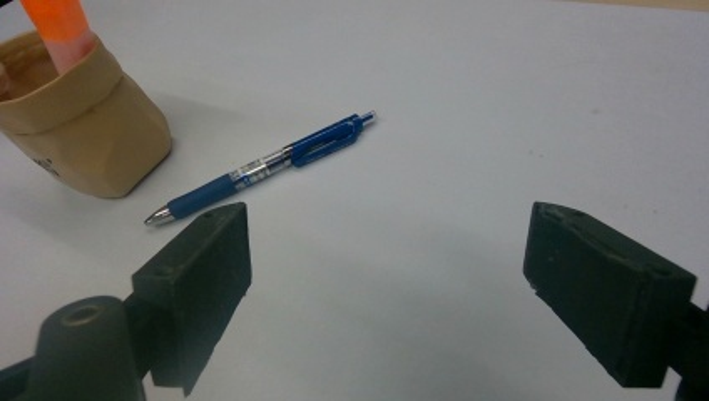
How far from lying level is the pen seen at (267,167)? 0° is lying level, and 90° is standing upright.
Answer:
1°
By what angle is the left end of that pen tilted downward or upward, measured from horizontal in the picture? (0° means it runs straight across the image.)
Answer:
24° down
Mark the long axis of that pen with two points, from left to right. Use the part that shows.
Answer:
(144,222) and (377,118)
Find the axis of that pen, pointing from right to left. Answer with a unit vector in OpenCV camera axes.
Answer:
[-0.89, 0.43, -0.17]
